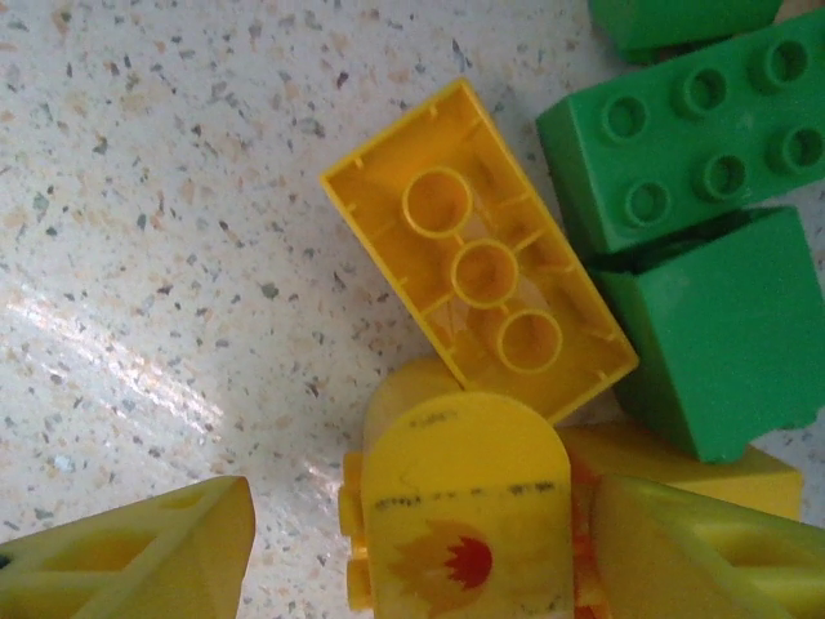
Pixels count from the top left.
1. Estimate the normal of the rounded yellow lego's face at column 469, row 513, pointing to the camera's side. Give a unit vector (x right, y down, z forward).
[0.07, 0.12, -0.99]
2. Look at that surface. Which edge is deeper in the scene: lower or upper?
Lower.
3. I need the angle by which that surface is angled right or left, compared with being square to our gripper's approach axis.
5 degrees right.
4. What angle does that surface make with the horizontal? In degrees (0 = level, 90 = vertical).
1 degree.
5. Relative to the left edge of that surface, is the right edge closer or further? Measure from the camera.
Further.
